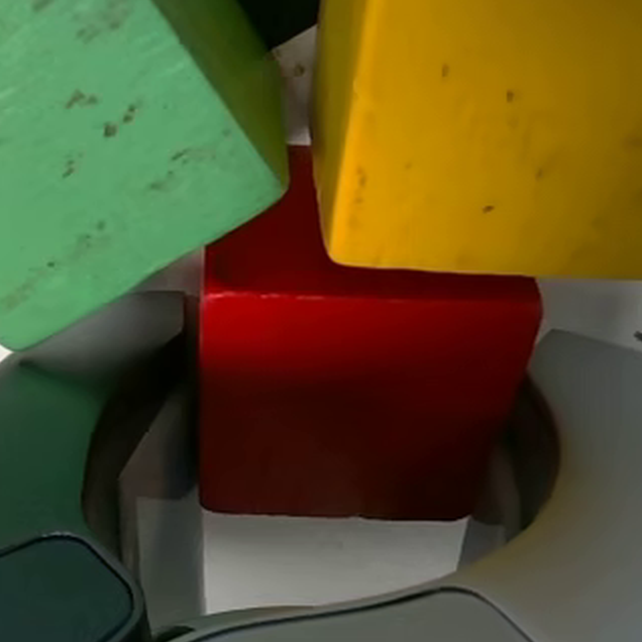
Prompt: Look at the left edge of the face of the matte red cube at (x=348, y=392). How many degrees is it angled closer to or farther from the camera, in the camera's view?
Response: 6° closer to the camera

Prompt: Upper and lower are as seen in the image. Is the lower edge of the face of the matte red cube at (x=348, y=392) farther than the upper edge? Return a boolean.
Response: true

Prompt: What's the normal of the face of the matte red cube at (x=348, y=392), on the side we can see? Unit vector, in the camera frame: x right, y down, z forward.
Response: x=0.07, y=0.51, z=-0.86

